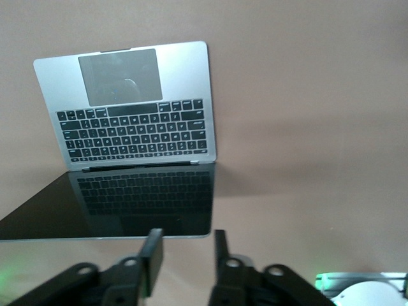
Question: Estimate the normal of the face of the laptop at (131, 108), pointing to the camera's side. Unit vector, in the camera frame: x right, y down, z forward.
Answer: (-0.07, 0.35, -0.93)

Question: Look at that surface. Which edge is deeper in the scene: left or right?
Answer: Left

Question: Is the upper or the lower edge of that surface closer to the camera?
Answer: Upper

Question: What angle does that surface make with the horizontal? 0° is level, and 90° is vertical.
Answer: 1°

